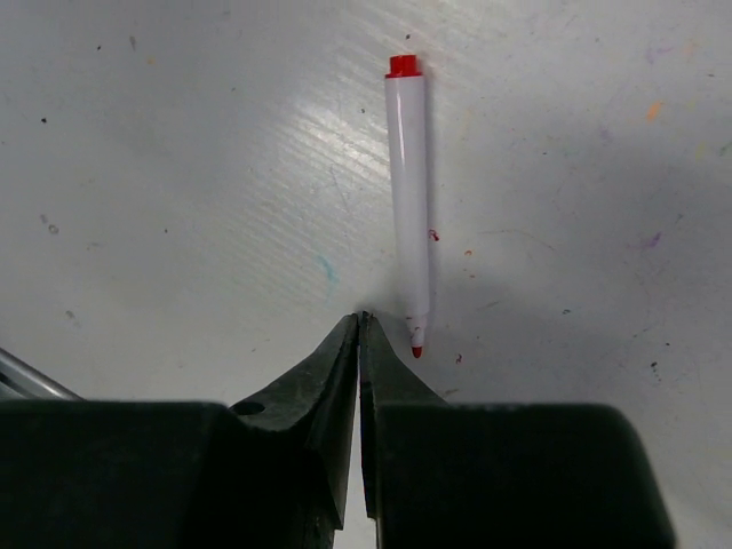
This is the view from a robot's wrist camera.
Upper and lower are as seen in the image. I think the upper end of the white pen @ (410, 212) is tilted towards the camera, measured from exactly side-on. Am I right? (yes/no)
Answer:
yes
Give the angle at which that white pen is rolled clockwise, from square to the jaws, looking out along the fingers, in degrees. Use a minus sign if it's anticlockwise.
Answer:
-5
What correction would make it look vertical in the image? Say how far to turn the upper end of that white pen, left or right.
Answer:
turn it right by 3°
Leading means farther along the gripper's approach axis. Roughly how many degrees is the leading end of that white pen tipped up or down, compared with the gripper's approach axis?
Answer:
up by 65°
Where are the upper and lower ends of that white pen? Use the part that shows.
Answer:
(403, 55) and (417, 357)
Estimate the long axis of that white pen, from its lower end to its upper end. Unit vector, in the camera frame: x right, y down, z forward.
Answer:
(-0.08, -0.90, -0.42)
